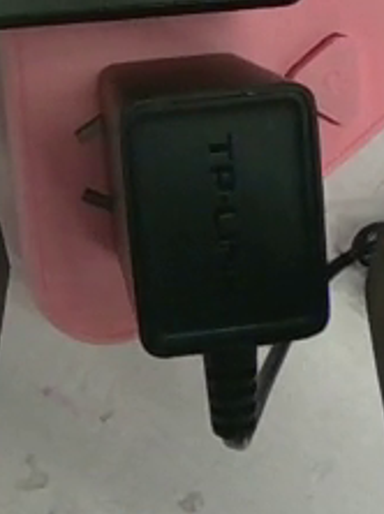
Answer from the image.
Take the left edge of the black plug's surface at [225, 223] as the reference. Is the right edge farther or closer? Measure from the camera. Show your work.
Normal (right, down, forward): [0.18, 0.22, -0.96]
Result: farther
